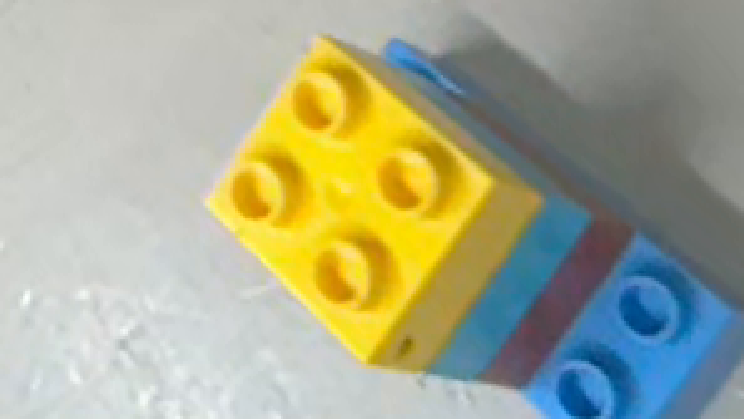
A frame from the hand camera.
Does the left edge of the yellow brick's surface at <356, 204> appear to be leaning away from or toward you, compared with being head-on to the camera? Away.
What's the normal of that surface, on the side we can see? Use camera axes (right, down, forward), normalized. (-0.33, -0.06, -0.94)
